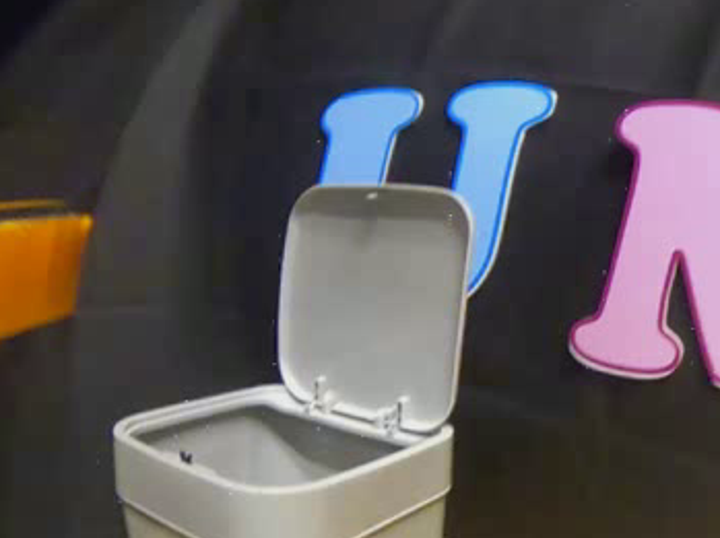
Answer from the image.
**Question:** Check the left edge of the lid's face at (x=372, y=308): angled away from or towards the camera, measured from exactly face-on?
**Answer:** Away from the camera.

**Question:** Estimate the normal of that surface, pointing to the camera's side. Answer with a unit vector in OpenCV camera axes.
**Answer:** (-0.68, 0.03, -0.73)

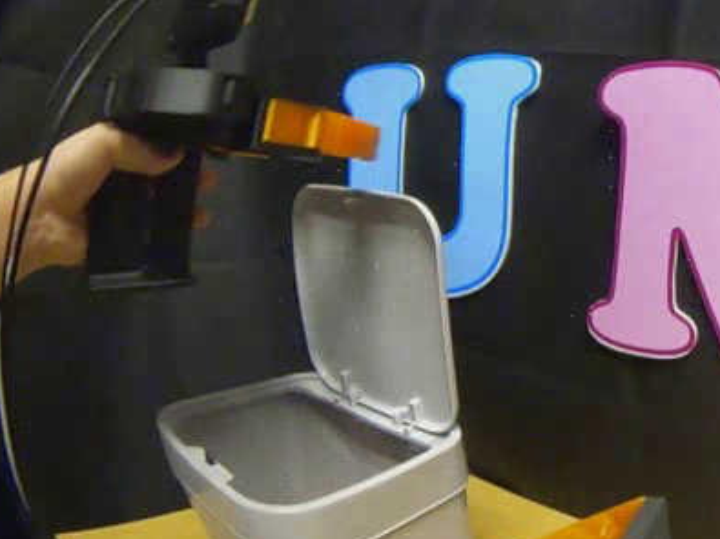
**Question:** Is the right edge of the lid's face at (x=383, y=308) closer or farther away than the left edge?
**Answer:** Closer.

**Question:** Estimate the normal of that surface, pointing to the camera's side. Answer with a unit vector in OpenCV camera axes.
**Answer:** (-0.79, 0.19, -0.58)

